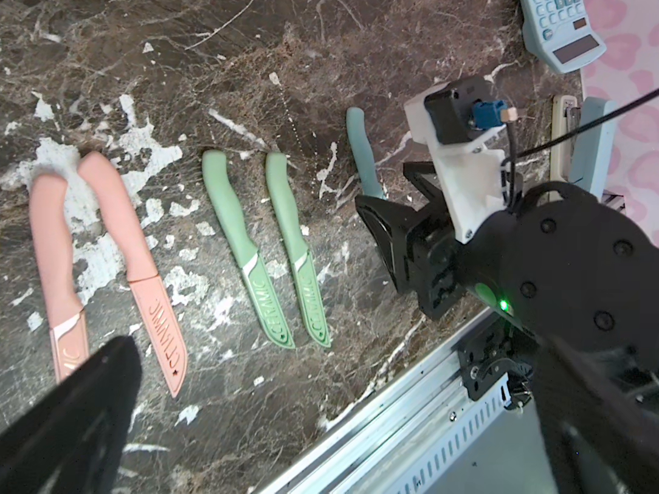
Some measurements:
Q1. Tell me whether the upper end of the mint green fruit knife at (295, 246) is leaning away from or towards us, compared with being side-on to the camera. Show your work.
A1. Ends: upper (270, 153); lower (323, 348)
Axis, lower to upper (right, down, forward): (-0.24, -0.84, -0.48)
Result: towards

